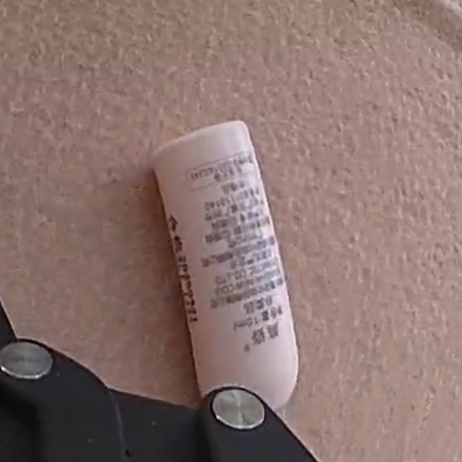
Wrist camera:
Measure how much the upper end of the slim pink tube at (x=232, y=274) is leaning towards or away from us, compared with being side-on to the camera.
3° towards.
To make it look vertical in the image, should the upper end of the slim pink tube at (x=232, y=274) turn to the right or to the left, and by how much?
Turn it 12° right.
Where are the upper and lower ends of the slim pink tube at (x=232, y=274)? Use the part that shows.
(x=196, y=131) and (x=257, y=418)
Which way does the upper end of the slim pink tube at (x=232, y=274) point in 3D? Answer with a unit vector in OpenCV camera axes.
(-0.28, -0.96, 0.00)
